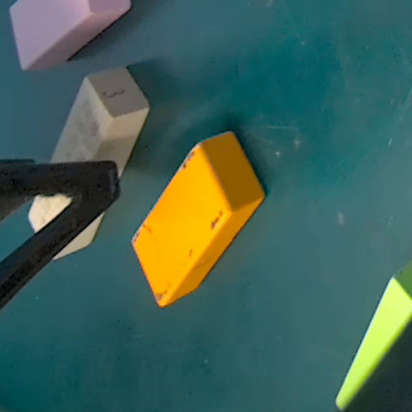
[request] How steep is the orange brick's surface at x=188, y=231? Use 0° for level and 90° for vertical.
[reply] 1 deg.
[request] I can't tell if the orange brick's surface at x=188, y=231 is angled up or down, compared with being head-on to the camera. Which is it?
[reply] Down.
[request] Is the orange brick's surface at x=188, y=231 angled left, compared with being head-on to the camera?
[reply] Yes.
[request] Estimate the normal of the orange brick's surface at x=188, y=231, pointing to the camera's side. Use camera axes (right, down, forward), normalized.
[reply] (-0.83, 0.27, -0.49)
